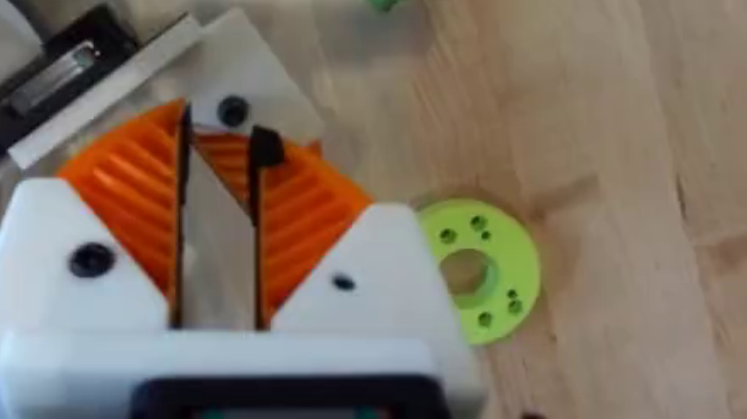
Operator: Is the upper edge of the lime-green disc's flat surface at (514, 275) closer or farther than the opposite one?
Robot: closer
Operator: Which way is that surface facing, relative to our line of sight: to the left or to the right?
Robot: right
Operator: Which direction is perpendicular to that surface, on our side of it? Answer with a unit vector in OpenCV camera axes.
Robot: [0.19, 0.28, -0.94]
